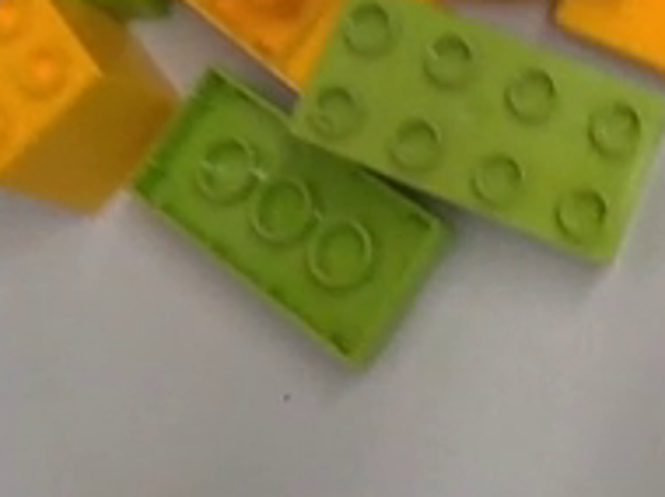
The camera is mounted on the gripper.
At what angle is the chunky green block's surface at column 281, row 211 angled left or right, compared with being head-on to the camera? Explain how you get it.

Normal (right, down, forward): x=-0.42, y=-0.15, z=-0.90
Result: 27 deg left

